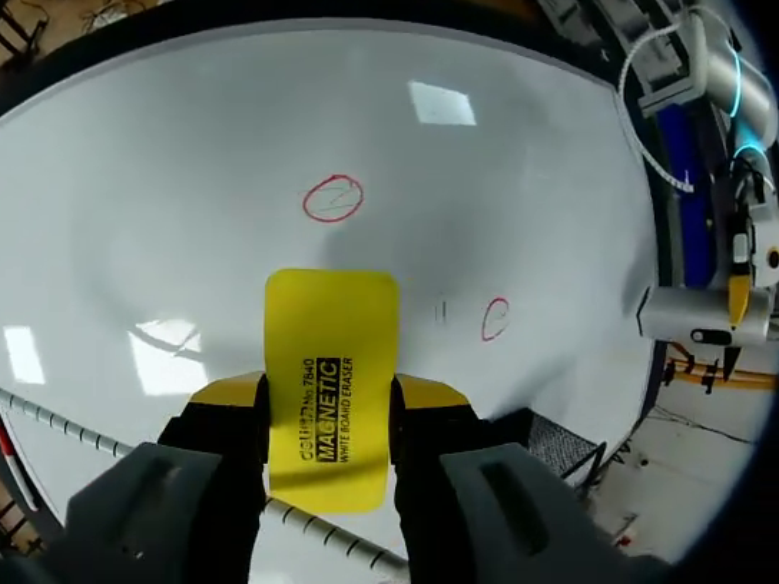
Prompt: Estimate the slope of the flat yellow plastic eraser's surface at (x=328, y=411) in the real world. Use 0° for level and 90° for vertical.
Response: 5°.

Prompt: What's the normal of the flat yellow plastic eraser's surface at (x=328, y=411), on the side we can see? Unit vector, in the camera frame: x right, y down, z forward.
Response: (0.26, 0.02, -0.97)

